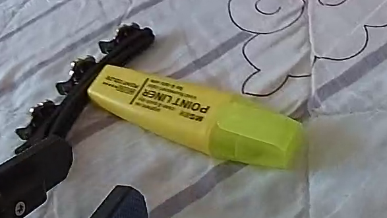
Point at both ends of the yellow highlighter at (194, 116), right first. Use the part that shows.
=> (299, 150) and (91, 79)
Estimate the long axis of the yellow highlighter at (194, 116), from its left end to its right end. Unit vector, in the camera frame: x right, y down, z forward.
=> x=0.79, y=0.25, z=-0.56
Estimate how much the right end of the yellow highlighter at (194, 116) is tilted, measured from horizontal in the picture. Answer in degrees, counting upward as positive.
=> -19
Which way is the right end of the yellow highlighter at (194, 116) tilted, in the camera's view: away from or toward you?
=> toward me
